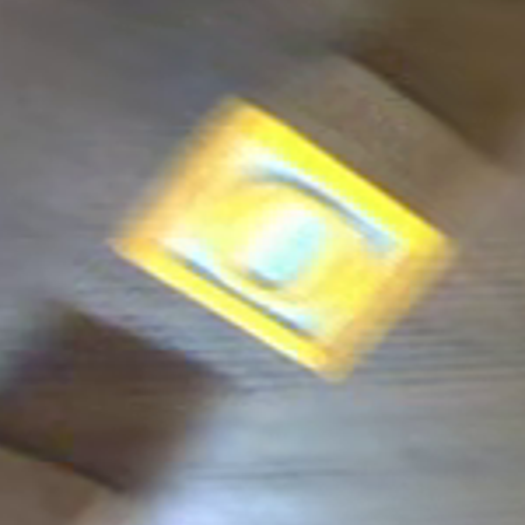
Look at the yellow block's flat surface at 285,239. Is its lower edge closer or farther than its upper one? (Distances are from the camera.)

Farther.

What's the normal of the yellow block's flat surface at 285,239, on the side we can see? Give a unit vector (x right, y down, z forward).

[-0.38, 0.41, -0.83]

